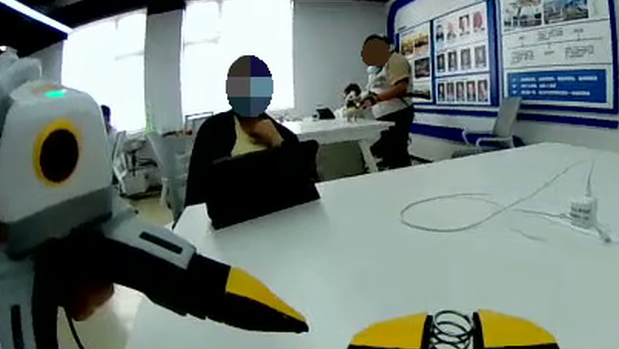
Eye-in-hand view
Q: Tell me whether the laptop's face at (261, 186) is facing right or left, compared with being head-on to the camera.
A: Right.
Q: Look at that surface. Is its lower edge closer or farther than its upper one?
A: Farther.
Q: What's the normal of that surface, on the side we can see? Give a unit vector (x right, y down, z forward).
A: x=0.49, y=0.32, z=-0.81
